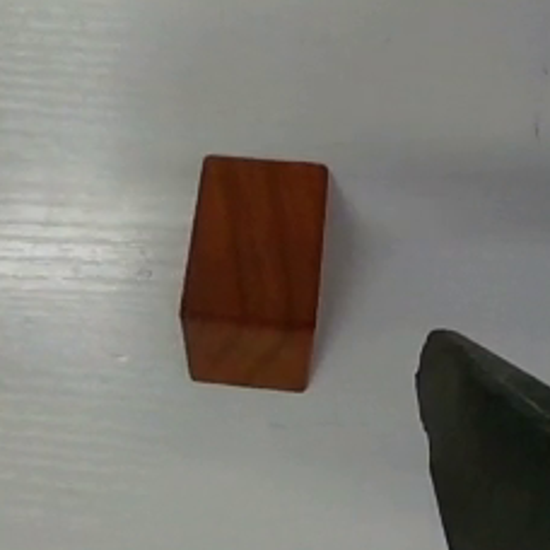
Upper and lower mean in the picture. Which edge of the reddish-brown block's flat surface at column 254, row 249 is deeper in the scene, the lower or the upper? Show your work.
Normal (right, down, forward): (0.01, -0.43, -0.90)
Result: upper

